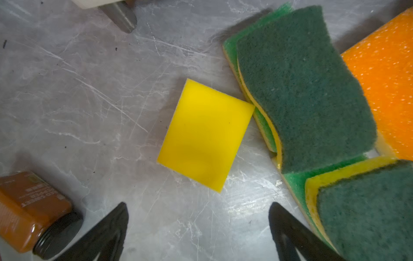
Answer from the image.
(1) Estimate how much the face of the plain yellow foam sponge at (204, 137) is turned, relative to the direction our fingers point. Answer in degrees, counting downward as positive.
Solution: -26
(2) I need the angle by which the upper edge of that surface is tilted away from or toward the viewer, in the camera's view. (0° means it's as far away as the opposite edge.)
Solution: 4° toward
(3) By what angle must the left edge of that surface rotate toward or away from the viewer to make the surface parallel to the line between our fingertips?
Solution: turn it 9° toward the viewer
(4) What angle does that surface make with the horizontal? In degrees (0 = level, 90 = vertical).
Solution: 0°
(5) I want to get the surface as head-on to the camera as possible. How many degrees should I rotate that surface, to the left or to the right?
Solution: turn it 6° right
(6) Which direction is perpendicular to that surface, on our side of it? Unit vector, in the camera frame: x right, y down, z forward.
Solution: x=-0.09, y=0.02, z=-1.00
